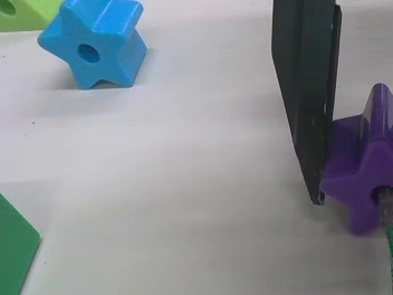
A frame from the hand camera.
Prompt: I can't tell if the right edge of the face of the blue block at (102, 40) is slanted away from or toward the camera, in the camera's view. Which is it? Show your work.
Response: Normal (right, down, forward): (-0.21, 0.50, -0.84)
Result: toward

